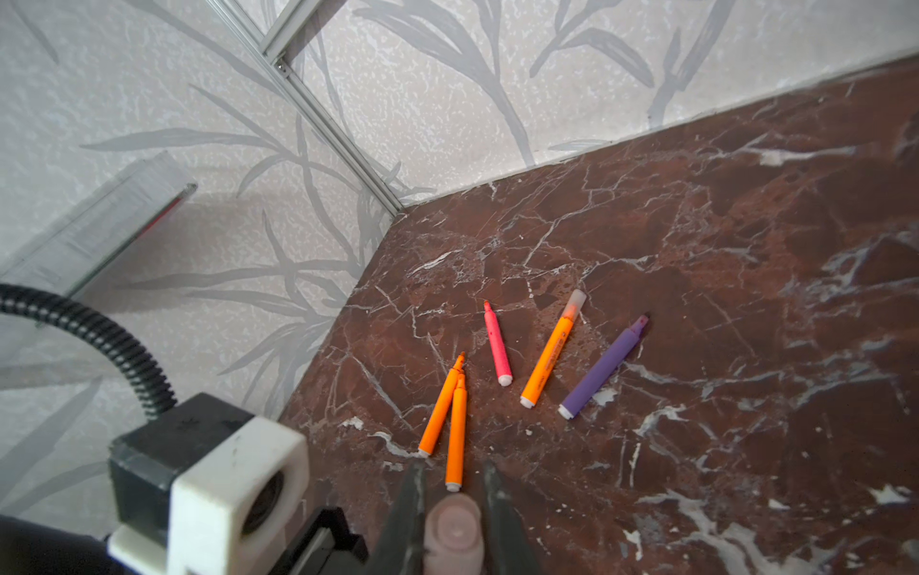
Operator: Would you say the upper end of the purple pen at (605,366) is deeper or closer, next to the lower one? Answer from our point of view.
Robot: Deeper
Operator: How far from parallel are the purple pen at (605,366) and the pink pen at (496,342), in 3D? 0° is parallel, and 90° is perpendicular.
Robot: 63°
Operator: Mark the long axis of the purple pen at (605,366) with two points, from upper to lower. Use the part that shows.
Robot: (649,314) and (563,416)
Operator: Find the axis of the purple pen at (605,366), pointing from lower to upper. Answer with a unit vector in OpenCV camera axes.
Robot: x=0.69, y=-0.72, z=0.09
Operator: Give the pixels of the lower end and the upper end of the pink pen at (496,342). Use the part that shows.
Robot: (507,386) and (486,300)
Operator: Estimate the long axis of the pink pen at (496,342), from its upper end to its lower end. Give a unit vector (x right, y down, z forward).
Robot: x=0.11, y=0.65, z=-0.75
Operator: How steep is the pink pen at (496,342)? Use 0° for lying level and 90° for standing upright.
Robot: 1°
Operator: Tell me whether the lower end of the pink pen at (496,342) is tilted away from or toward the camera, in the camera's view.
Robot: Toward
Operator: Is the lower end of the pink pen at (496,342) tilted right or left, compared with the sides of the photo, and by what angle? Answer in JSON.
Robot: {"direction": "right", "degrees": 13}
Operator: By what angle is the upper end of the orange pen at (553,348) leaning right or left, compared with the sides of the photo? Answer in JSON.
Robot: {"direction": "right", "degrees": 26}
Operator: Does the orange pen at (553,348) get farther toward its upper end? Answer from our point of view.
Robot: Yes
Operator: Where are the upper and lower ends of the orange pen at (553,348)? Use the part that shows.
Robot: (581,291) and (525,406)
